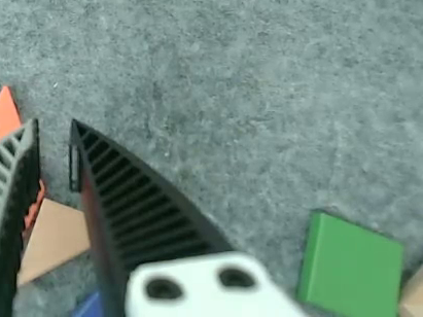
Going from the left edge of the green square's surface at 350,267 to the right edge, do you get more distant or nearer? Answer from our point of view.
More distant.
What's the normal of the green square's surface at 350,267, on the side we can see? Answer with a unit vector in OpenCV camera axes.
[0.31, -0.22, -0.92]
